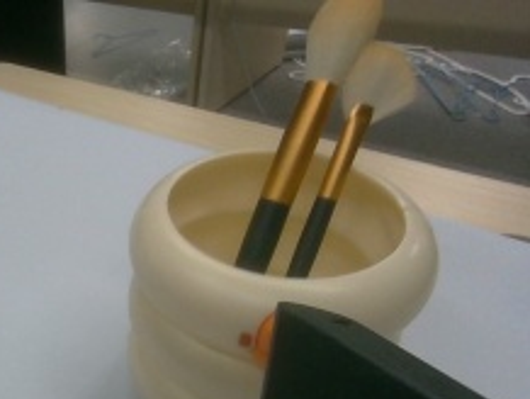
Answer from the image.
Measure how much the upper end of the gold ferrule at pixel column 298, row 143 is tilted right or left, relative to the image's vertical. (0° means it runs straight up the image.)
23 degrees right.
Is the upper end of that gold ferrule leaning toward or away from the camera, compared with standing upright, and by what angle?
37 degrees away.
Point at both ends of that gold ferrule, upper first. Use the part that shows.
column 324, row 81 and column 274, row 201
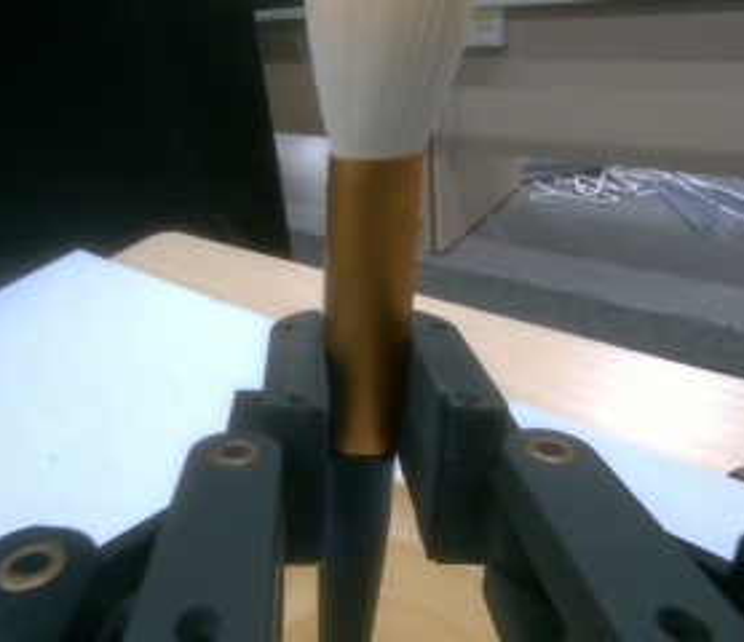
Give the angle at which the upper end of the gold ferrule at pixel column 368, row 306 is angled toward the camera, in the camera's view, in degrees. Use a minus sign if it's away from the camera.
16
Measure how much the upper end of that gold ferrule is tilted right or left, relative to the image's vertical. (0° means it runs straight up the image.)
3 degrees right.
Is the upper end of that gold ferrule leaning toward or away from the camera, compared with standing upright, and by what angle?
17 degrees away.
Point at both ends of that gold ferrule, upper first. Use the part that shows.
column 376, row 155 and column 359, row 454
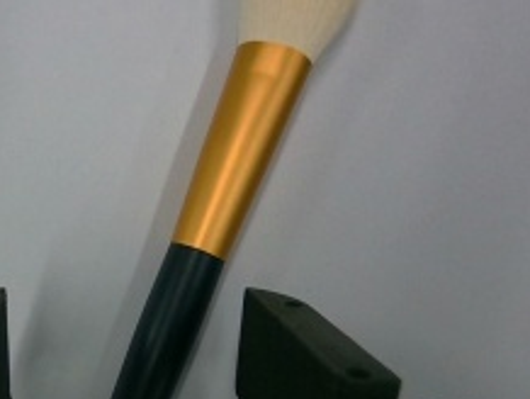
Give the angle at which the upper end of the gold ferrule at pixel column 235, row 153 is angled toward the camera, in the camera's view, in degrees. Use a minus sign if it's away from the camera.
-18
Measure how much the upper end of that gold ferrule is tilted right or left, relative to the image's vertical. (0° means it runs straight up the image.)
22 degrees right.
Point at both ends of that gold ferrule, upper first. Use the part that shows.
column 280, row 44 and column 195, row 249
